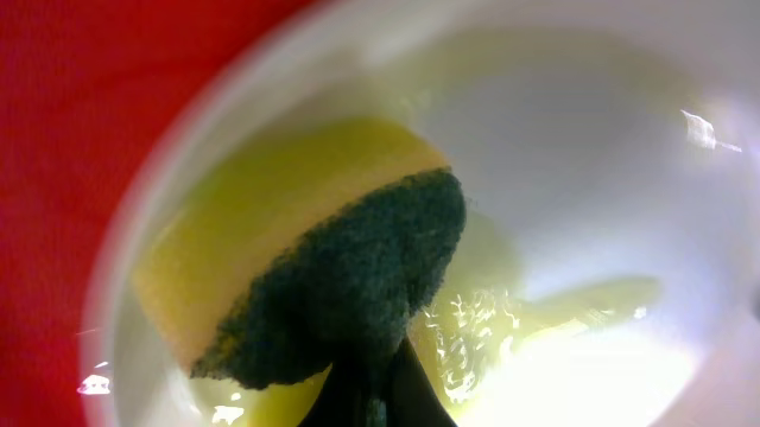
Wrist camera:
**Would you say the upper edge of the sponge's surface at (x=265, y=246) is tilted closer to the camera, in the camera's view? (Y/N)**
Y

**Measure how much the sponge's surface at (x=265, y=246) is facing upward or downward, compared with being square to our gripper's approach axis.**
Up by 17°

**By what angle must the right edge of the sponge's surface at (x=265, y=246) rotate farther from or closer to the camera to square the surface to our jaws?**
Turn it farther from the camera by 4°

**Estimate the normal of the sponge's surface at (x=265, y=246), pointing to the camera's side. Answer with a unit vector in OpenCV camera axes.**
(-0.07, 0.16, -0.98)

